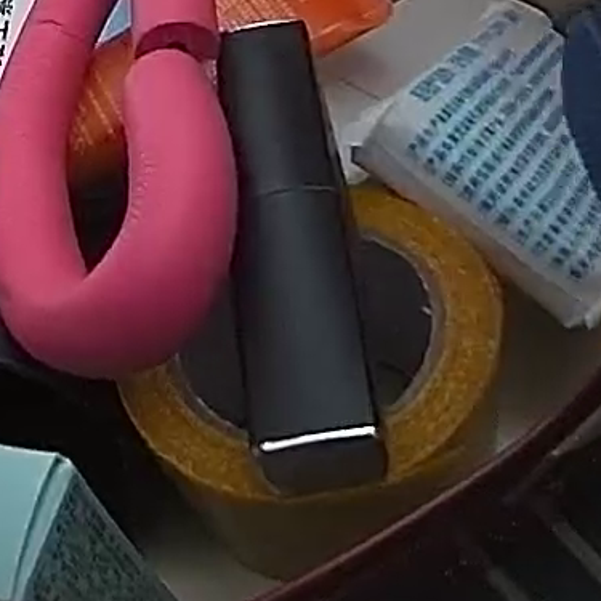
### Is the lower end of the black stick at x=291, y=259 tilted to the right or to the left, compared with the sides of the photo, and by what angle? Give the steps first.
Ends: lower x=320, y=493; upper x=264, y=21
Result: Right by 7°.

